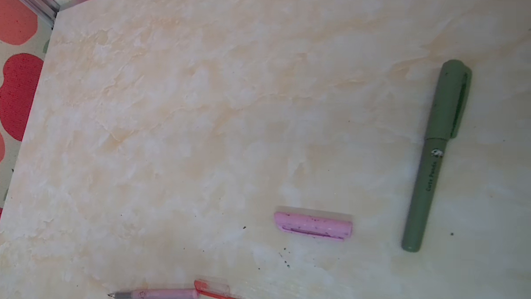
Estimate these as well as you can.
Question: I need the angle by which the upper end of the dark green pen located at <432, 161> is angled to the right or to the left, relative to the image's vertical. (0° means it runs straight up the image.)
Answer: 15 degrees right

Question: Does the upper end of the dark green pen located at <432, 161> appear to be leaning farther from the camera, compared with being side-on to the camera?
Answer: yes

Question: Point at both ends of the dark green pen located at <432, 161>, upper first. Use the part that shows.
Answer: <460, 59> and <407, 251>

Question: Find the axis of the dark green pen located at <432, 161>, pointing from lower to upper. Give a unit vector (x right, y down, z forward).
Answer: x=0.23, y=-0.94, z=0.27

